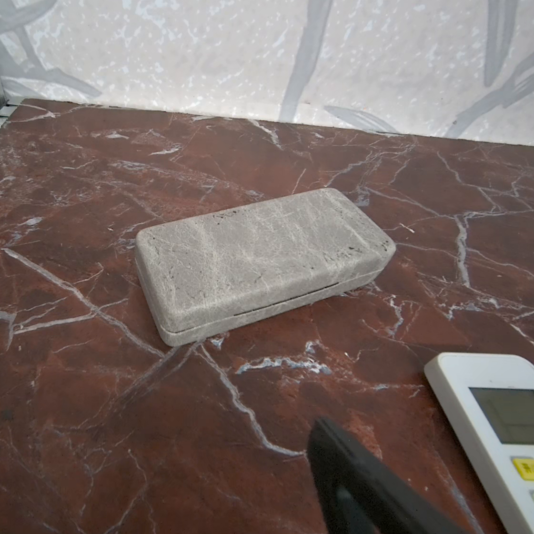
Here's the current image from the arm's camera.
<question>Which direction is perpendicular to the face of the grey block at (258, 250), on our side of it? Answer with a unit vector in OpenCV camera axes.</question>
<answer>[0.29, -0.63, -0.72]</answer>
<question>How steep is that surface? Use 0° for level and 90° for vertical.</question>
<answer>1 deg.</answer>
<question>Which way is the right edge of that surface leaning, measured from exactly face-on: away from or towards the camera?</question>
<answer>Away from the camera.</answer>
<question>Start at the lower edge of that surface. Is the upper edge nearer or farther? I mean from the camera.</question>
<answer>Farther.</answer>
